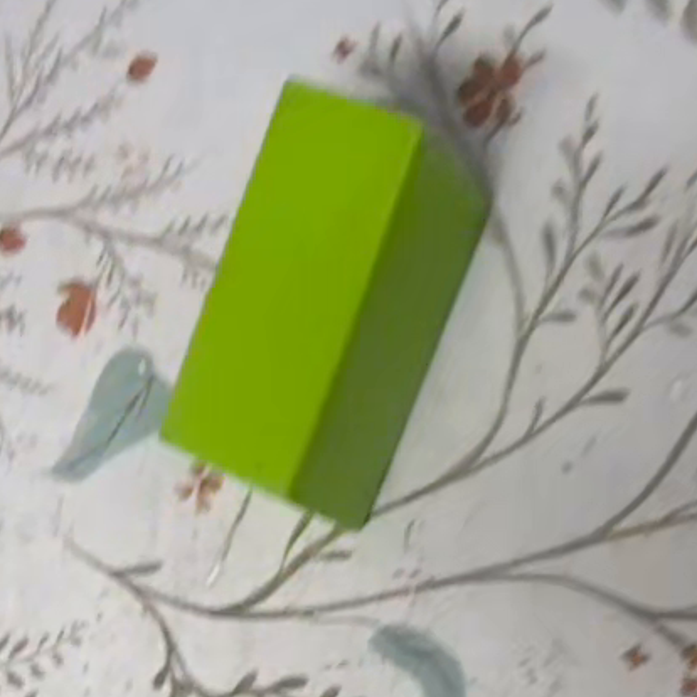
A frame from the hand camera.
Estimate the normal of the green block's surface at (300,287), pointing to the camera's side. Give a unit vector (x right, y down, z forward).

(-0.46, -0.29, -0.84)

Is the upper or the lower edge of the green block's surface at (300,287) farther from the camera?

the upper edge

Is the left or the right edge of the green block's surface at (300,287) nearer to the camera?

the right edge

